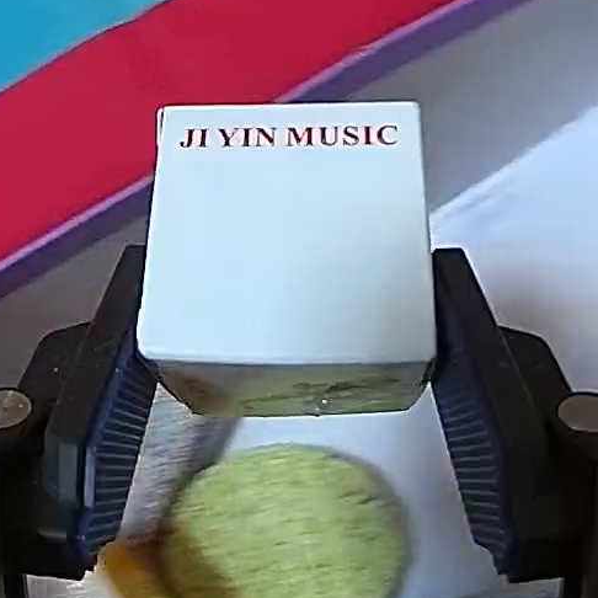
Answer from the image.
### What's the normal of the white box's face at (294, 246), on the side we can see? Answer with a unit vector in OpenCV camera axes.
(-0.08, -0.26, -0.96)

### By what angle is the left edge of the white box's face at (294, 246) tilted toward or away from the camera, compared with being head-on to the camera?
5 degrees away

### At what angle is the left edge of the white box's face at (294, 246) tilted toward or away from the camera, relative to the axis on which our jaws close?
6 degrees away

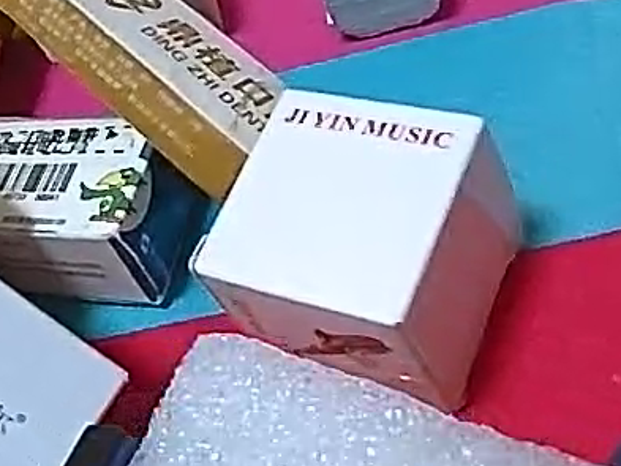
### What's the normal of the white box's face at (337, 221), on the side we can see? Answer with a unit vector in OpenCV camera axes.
(-0.31, -0.51, -0.80)

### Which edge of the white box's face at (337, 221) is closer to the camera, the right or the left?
Right

